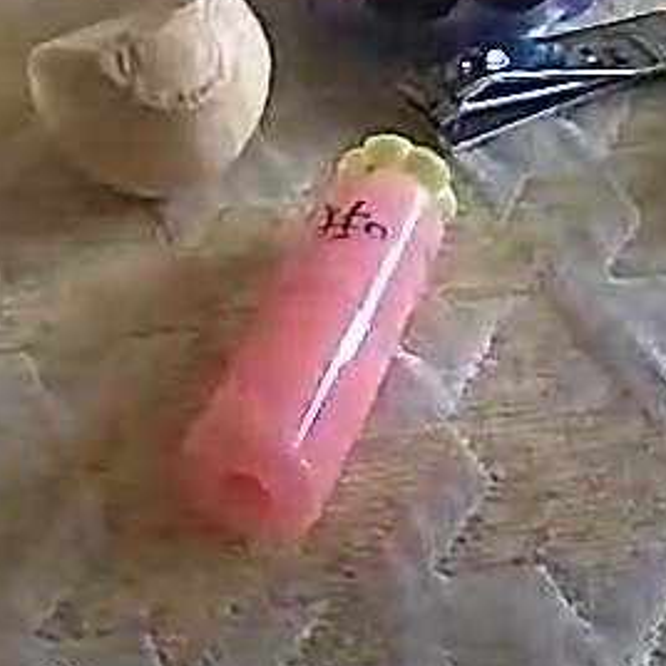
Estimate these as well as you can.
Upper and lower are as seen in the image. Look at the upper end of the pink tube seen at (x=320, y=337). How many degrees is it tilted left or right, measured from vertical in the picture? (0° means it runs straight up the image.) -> 24° right
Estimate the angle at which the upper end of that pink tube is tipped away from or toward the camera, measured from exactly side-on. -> 43° away from the camera
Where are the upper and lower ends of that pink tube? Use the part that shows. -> (x=409, y=138) and (x=231, y=537)
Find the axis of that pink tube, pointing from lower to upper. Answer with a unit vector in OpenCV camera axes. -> x=0.30, y=-0.67, z=0.68
